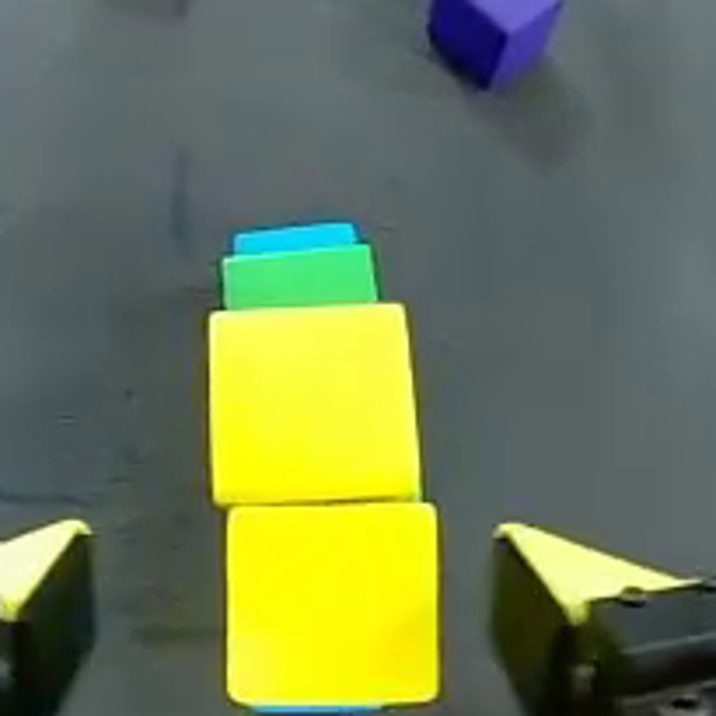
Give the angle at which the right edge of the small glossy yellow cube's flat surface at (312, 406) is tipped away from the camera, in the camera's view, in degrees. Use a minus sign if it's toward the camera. 1
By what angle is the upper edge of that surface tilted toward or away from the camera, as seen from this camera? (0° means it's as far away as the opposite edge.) 8 degrees away
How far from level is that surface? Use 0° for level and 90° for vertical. 2 degrees
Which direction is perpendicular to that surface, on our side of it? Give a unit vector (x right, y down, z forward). [0.08, -0.20, -0.98]
